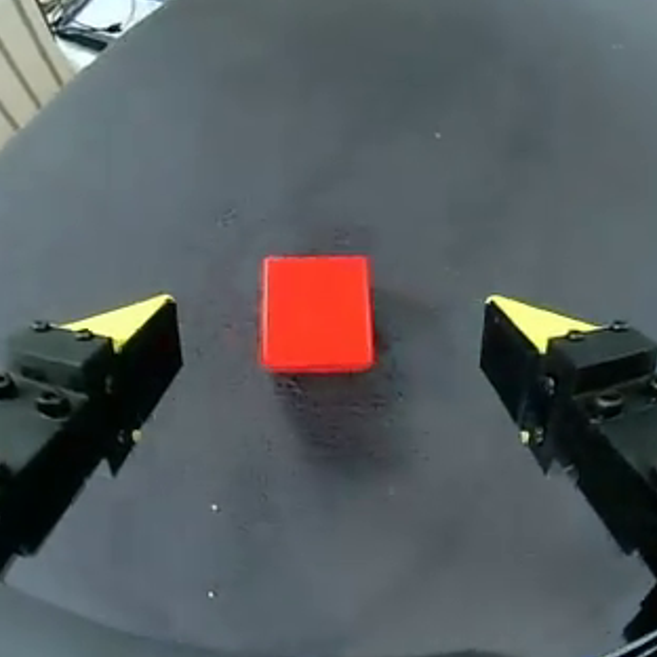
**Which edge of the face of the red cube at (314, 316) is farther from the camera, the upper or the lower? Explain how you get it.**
Normal (right, down, forward): x=0.02, y=-0.15, z=-0.99
Result: The upper edge.

